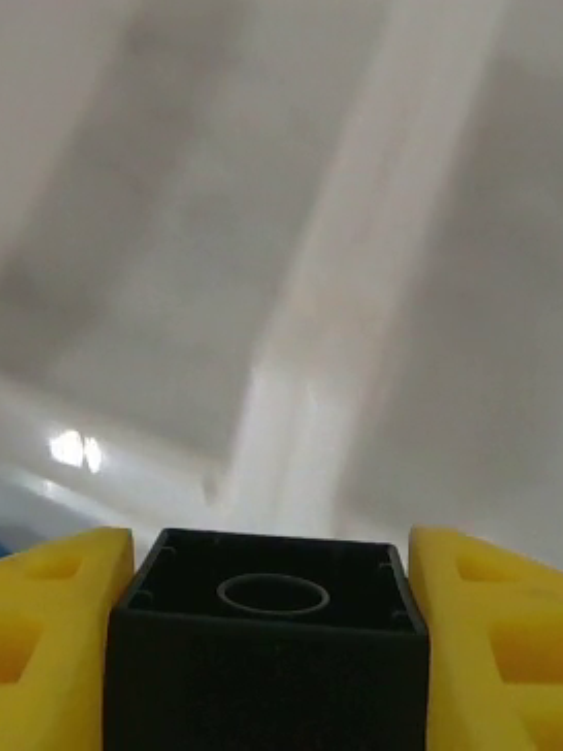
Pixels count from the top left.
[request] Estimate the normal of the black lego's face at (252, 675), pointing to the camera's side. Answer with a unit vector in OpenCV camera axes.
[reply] x=-0.06, y=0.16, z=-0.99
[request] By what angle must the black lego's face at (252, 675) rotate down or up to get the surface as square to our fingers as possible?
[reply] turn it 23° down
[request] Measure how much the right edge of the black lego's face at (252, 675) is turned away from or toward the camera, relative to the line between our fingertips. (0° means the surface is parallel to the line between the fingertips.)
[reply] 4° toward
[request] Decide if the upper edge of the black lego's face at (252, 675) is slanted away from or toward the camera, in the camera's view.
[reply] toward
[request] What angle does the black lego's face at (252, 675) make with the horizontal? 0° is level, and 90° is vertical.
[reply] 22°
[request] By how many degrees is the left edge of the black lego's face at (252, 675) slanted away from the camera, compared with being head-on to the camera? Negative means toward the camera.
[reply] 6
